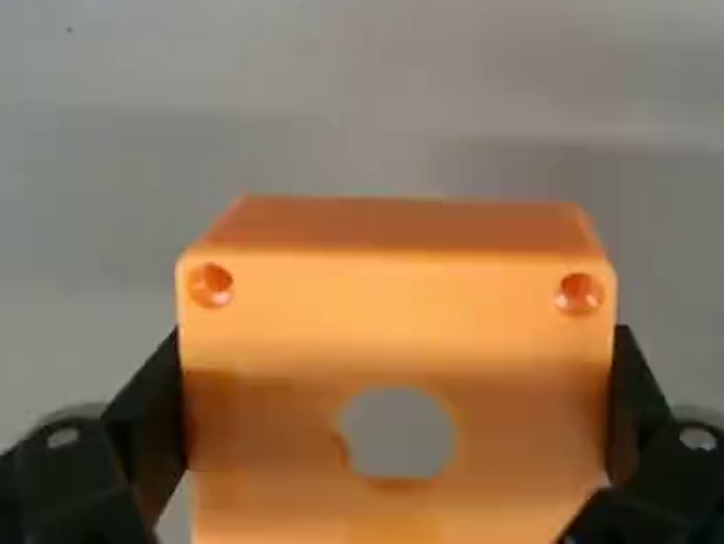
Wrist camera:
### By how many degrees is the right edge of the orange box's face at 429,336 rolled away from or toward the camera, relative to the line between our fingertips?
2 deg away from the camera.

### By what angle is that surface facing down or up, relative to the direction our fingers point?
1 deg down.

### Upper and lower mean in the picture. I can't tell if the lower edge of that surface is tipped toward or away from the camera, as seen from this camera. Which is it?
Away from the camera.

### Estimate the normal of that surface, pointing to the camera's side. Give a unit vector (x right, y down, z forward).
x=-0.10, y=0.35, z=-0.93

